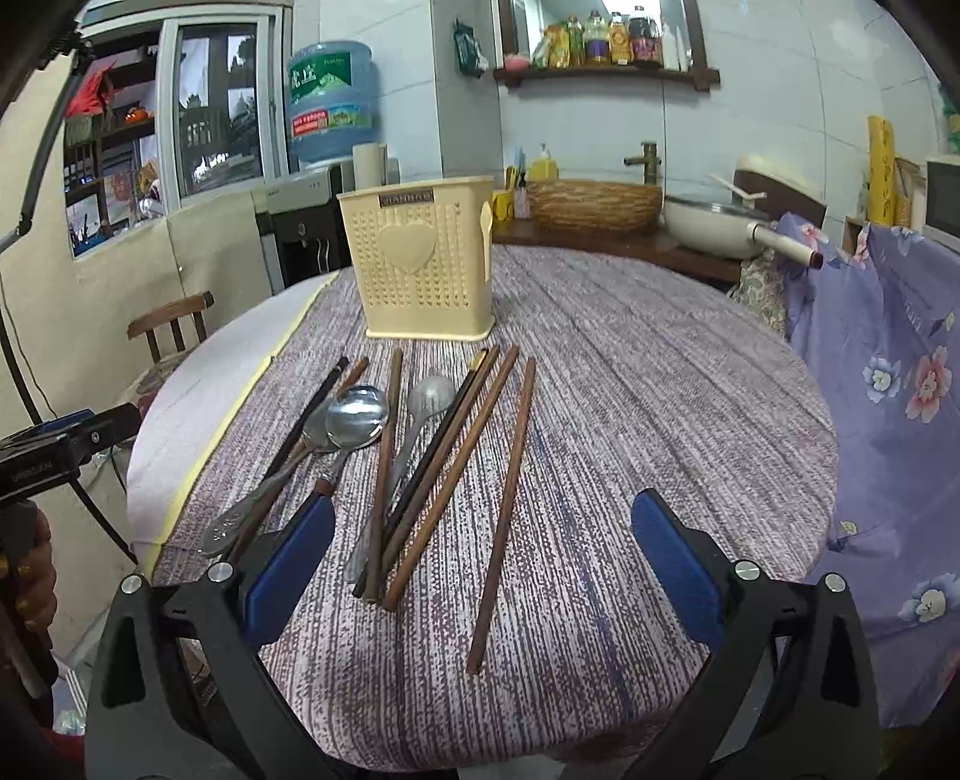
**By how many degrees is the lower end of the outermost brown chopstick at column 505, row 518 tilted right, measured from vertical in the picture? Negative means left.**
-11

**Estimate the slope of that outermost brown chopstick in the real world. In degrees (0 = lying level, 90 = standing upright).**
0°.

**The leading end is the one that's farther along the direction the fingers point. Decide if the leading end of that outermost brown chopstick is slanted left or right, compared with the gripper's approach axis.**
Right.

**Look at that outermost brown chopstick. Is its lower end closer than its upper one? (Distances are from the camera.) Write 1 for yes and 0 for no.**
1

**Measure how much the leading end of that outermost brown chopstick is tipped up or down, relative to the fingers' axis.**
19° up.

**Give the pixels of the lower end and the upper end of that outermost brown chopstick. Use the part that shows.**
column 471, row 674 and column 532, row 358

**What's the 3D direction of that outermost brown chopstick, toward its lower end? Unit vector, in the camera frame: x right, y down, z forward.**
[-0.19, 0.55, -0.82]

